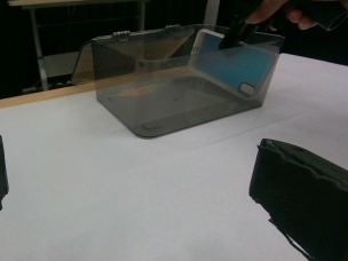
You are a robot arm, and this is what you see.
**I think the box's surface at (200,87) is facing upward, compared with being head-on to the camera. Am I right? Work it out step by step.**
Normal (right, down, forward): (0.59, 0.47, -0.66)
Result: No

